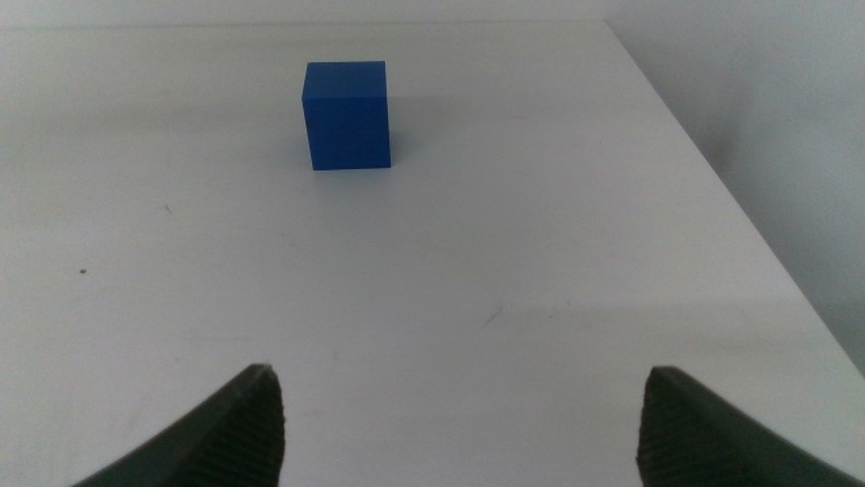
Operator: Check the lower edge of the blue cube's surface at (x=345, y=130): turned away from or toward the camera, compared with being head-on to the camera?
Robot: Away.
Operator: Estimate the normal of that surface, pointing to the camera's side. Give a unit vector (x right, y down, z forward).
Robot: x=0.08, y=0.64, z=-0.76
